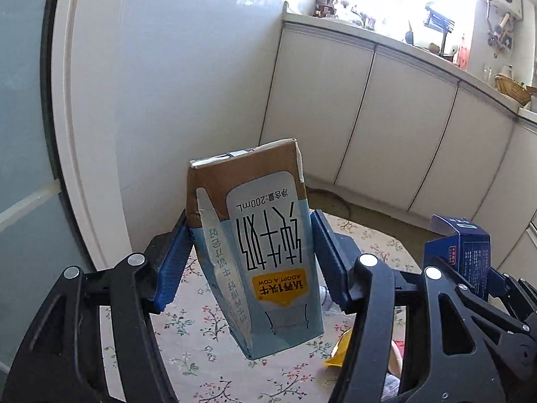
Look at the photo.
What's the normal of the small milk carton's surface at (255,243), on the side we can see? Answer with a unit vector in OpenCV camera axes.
[0.17, 0.22, -0.96]
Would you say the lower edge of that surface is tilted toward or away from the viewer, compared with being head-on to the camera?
away
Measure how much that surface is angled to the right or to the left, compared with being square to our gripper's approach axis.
6° right
